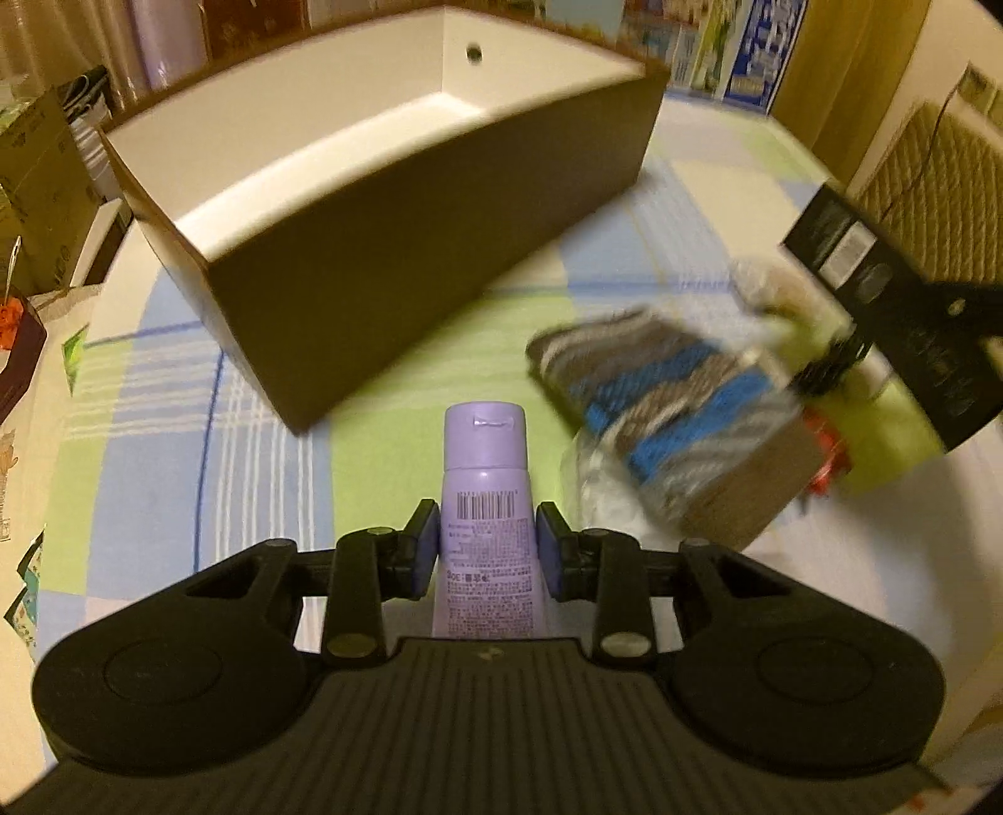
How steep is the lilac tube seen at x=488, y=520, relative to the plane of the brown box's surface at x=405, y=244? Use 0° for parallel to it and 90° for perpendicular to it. 44 degrees
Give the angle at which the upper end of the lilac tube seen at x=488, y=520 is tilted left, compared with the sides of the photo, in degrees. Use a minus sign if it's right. 2
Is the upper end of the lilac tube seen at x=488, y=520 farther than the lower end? yes
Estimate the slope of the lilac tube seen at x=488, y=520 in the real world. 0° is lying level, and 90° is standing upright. 3 degrees
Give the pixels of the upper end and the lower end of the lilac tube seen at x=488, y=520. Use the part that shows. x=484, y=402 and x=493, y=638
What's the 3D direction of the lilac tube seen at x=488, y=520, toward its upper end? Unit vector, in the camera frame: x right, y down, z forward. [-0.05, -0.89, 0.45]
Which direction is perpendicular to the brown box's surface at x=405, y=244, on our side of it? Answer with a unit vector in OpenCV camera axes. [0.75, 0.61, -0.26]
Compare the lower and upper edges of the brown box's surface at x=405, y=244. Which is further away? lower
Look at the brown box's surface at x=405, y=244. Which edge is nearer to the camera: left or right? left
